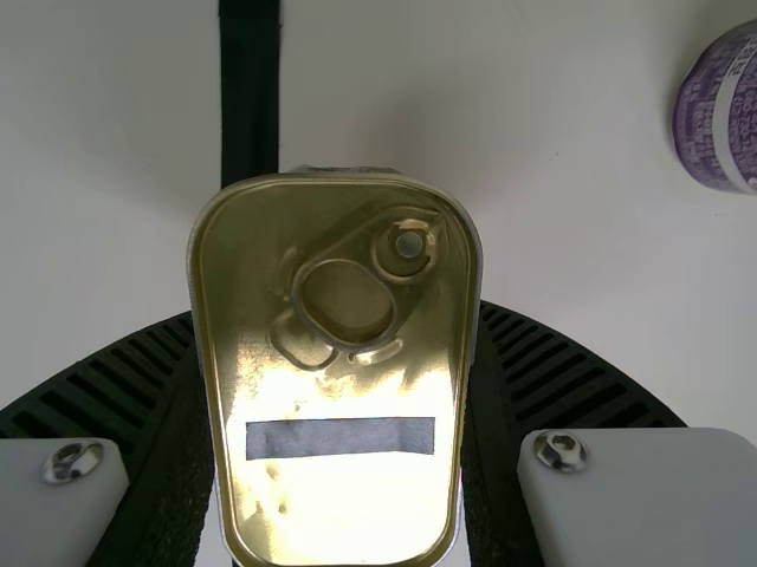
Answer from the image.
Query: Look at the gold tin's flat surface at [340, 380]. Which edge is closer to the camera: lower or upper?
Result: Upper
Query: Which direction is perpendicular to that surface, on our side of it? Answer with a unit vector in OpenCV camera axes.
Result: [0.07, 0.25, -0.97]
